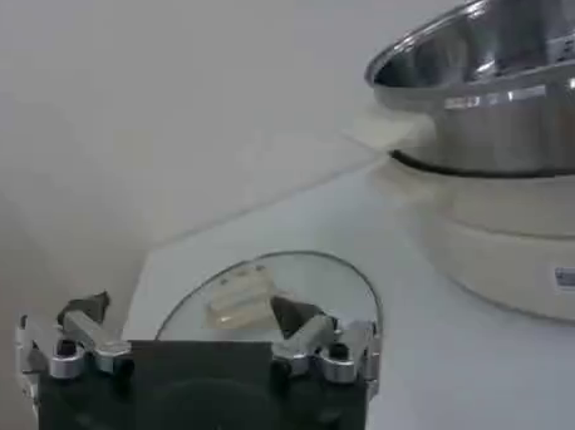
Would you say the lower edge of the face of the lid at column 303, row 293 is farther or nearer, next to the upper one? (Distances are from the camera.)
Nearer.
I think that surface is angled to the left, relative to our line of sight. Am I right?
Yes.
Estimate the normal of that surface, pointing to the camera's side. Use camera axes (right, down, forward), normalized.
x=-0.33, y=-0.82, z=-0.47
